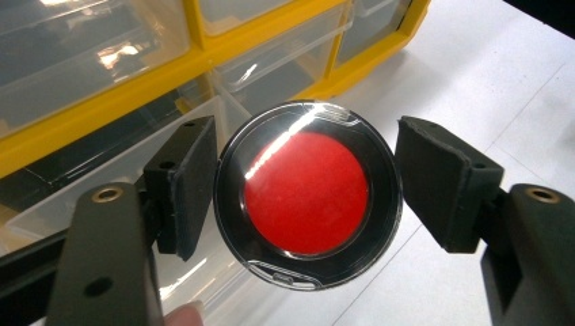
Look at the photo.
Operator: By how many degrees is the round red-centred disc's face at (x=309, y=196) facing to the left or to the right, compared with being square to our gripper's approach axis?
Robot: 1° to the right.
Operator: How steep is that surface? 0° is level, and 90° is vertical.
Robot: 19°.
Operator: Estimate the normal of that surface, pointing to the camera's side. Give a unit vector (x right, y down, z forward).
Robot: x=0.01, y=-0.18, z=-0.98
